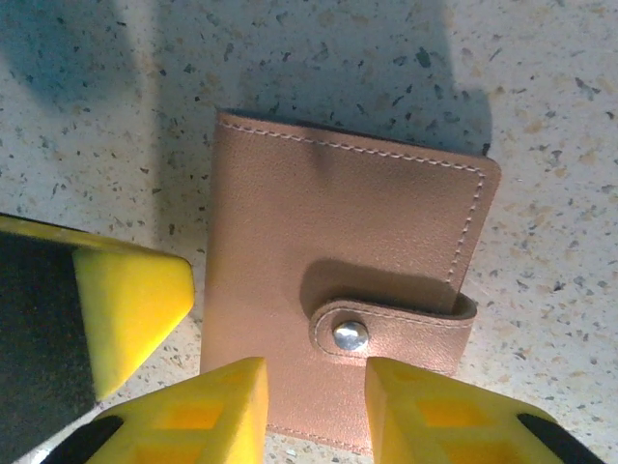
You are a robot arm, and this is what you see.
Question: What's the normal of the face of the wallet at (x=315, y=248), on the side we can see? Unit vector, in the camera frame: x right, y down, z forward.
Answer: [-0.15, 0.32, -0.94]

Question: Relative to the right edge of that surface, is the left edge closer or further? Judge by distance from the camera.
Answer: further

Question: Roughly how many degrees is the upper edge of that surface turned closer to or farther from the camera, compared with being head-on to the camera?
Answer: 21 deg closer

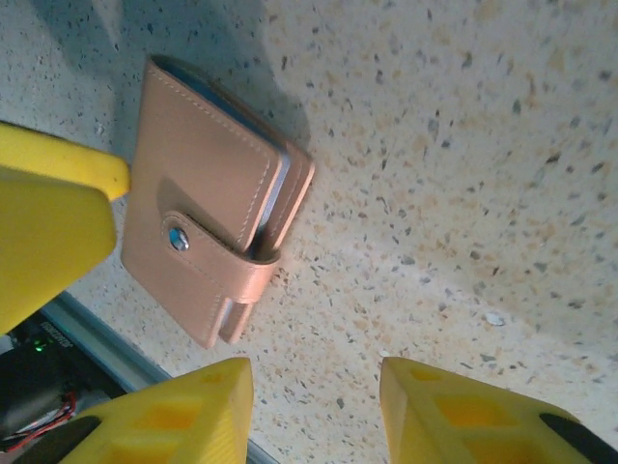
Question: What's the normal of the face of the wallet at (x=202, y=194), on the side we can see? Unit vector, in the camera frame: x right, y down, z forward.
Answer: [-0.56, 0.31, -0.77]

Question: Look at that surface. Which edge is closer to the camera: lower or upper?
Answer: upper

